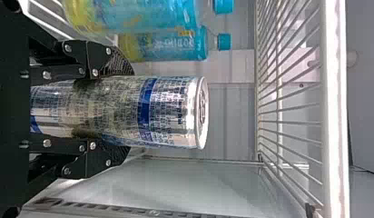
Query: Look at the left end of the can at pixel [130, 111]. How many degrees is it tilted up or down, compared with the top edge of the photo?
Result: up by 4°
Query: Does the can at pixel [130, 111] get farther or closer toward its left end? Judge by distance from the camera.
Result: farther
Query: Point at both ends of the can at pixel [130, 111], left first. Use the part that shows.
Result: [30, 104] and [208, 116]
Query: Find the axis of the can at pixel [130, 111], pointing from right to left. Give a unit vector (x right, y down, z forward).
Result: [-0.98, -0.06, 0.18]
